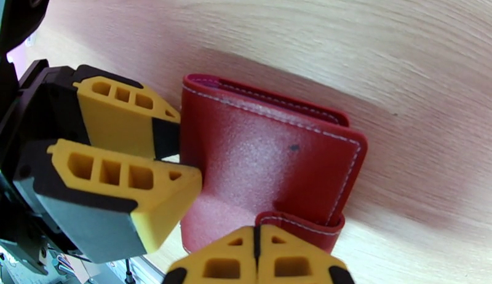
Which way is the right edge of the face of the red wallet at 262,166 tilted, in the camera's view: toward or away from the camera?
toward the camera

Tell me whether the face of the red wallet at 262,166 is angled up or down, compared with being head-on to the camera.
down

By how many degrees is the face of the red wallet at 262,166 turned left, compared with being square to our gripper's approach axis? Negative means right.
26

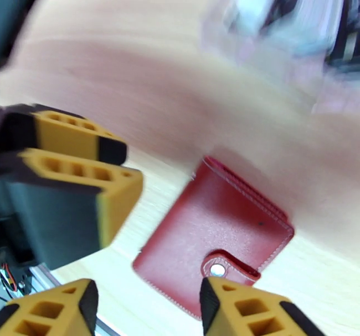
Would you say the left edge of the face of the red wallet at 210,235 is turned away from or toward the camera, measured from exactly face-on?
away from the camera

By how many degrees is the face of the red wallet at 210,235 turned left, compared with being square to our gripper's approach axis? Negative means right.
32

